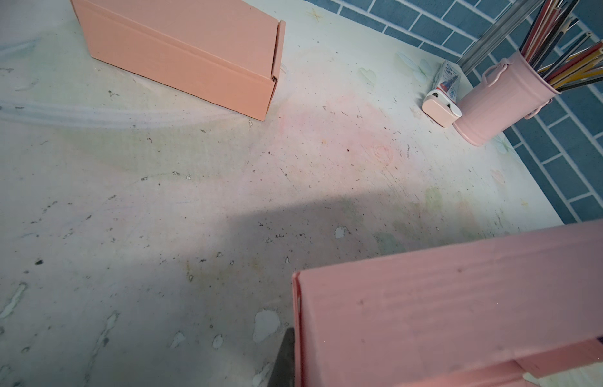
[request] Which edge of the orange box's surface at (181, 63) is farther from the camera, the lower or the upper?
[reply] the lower edge
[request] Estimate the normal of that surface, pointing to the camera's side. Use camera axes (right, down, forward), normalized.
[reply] x=0.02, y=0.77, z=-0.64
